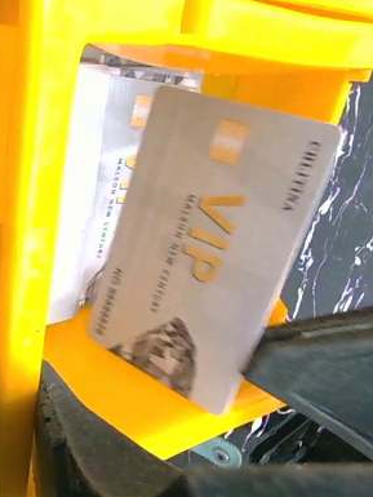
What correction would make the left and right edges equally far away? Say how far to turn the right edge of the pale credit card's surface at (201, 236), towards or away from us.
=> turn it away from us by 34 degrees
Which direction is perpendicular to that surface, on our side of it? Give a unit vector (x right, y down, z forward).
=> x=-0.58, y=-0.04, z=-0.81
